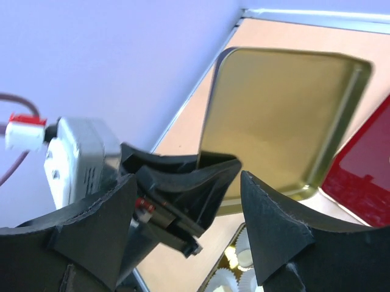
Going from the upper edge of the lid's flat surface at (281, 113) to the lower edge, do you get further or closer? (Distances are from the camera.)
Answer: further
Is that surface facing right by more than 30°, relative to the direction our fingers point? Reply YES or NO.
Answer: NO
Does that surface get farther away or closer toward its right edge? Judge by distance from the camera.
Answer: farther away
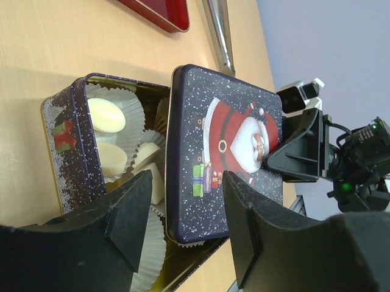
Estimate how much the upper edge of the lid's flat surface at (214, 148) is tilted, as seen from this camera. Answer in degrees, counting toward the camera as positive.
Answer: -5
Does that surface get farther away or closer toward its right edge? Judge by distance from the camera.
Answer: farther away
